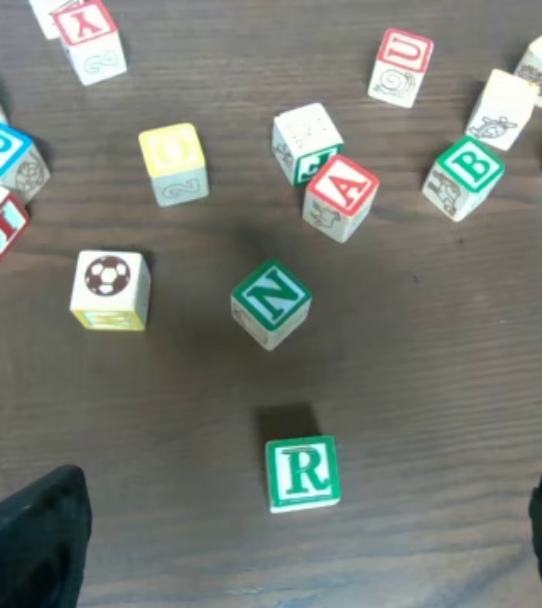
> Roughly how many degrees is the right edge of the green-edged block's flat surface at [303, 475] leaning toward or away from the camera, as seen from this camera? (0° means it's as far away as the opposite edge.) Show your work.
Normal (right, down, forward): [0.04, -0.39, -0.92]
Result: 5° away.
